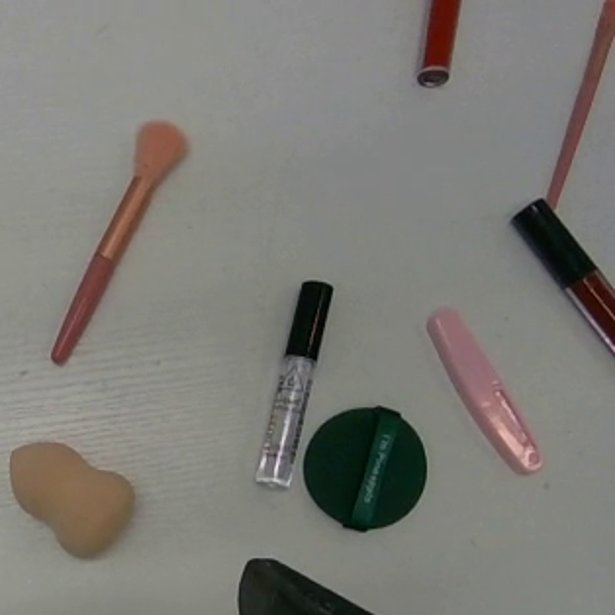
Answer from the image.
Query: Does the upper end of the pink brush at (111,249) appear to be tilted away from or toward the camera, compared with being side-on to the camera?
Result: Away from the camera.
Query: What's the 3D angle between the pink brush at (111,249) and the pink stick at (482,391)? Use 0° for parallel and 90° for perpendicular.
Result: 54°.
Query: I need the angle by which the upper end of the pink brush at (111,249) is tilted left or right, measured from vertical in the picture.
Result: 27° right.
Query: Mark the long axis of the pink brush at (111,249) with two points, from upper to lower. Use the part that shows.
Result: (173,125) and (55,363)
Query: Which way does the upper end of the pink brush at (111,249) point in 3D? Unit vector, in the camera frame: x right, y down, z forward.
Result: (0.39, -0.86, 0.33)
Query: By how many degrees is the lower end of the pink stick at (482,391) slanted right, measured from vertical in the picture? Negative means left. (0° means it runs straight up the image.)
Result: 31
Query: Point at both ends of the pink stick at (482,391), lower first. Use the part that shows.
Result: (530,473) and (435,311)
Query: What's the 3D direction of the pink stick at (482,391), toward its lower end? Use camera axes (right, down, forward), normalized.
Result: (0.50, 0.86, -0.13)
